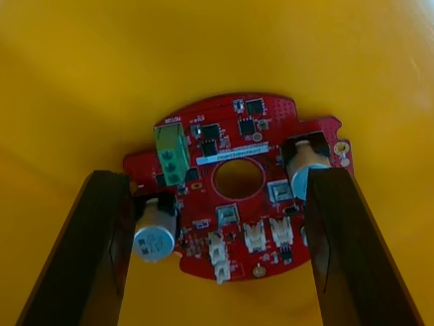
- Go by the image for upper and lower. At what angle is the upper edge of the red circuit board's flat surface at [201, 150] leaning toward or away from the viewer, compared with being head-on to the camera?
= Toward by 37 degrees.
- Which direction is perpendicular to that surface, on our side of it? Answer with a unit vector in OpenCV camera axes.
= x=0.01, y=0.63, z=-0.78
